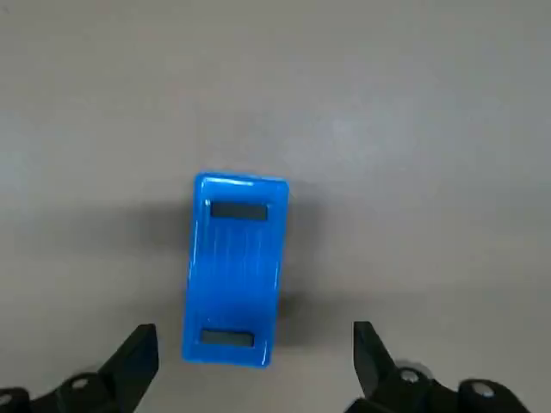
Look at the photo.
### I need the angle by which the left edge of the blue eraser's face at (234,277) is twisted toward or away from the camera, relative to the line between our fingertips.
1° toward

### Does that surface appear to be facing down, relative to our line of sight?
Yes

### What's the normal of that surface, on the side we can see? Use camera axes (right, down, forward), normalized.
(0.01, 0.10, -0.99)

